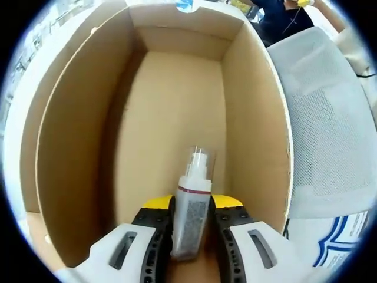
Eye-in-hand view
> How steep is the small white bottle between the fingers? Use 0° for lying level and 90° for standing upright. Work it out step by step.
Ends: lower (182, 260); upper (201, 147)
Axis, upper to lower (right, down, forward): (-0.17, 0.80, -0.57)
Up: (0.18, -0.20, -0.96)
Result: 21°.
